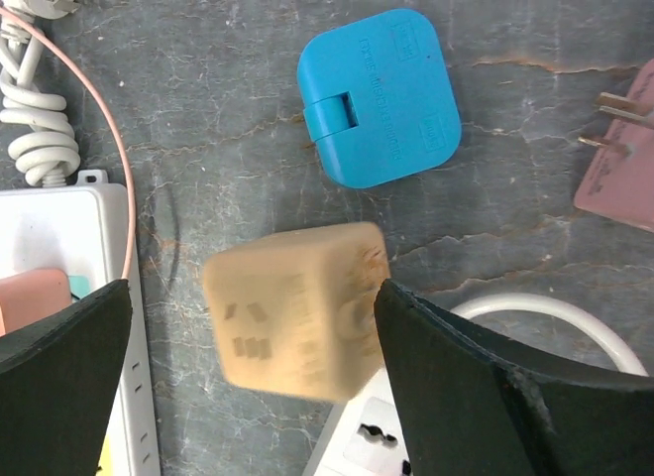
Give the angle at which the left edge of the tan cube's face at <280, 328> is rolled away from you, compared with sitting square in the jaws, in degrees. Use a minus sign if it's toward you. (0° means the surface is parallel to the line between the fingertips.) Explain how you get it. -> Normal (right, down, forward): x=-0.36, y=0.17, z=-0.92
Line between the fingertips: x=0.99, y=0.00, z=0.16
Result: 30
